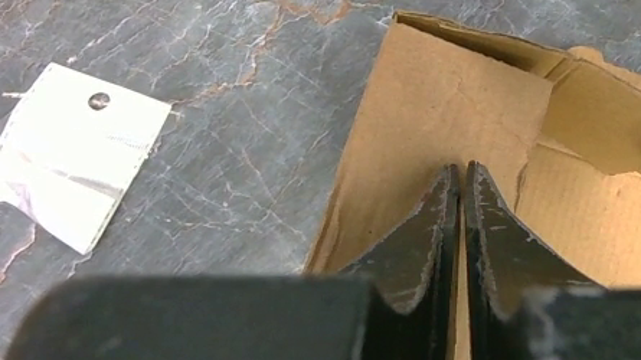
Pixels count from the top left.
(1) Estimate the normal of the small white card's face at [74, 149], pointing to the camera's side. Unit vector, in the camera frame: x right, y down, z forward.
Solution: x=-0.06, y=-0.13, z=-0.99
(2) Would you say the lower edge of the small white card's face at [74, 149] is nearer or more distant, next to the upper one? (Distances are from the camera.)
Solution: Nearer
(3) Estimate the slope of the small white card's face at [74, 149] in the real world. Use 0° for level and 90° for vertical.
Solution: 6°
